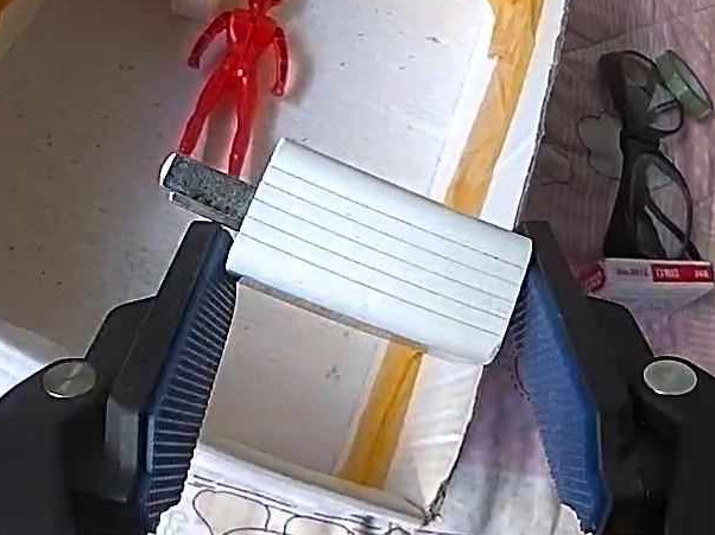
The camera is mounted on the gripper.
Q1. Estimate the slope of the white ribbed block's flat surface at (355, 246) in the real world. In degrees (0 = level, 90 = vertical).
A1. 18 degrees

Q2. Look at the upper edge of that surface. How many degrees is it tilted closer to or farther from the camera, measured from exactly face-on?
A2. Farther by 2 degrees

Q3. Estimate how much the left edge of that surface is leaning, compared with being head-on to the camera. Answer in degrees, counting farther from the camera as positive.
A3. -6

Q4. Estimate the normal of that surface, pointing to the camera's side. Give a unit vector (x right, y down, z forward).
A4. [0.11, 0.00, -0.99]

